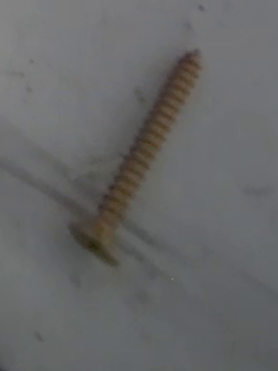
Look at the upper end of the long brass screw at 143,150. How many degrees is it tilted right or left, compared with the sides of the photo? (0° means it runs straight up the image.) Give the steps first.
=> Ends: upper 196,50; lower 89,252
Result: 28 deg right.
